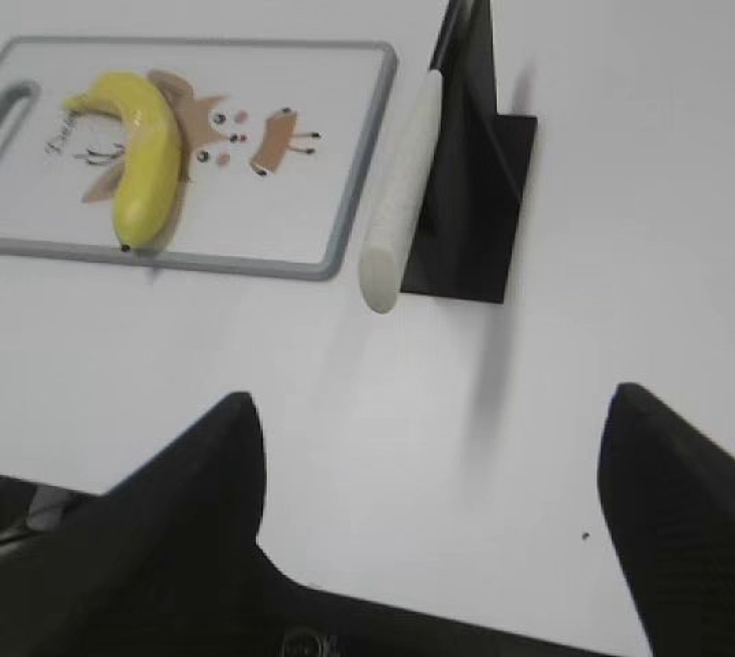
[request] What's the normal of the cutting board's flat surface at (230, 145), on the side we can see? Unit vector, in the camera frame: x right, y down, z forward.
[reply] [-0.22, -0.43, -0.87]
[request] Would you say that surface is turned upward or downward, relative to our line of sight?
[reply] Up.
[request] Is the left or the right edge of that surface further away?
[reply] Left.
